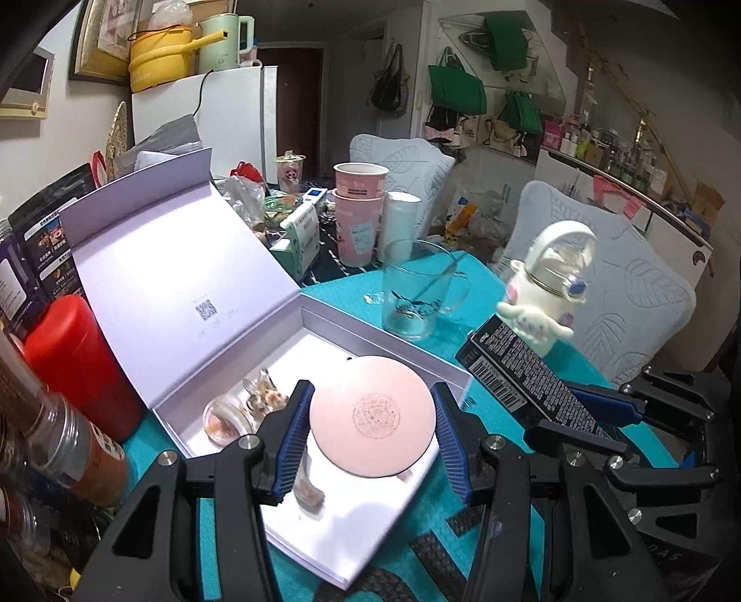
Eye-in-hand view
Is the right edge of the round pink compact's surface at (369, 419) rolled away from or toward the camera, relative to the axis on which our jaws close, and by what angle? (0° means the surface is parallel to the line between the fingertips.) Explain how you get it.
Normal (right, down, forward): x=0.10, y=-0.55, z=-0.83
Line between the fingertips: x=1.00, y=0.01, z=0.02
Result: 5 degrees away from the camera
